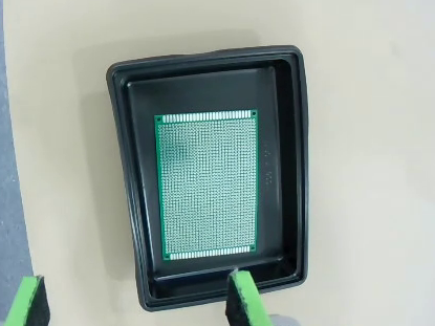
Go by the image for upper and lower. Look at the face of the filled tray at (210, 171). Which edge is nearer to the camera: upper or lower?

upper

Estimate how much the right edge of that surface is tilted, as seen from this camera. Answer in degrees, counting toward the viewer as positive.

-12

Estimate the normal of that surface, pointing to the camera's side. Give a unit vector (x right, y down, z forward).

(0.22, 0.24, -0.95)

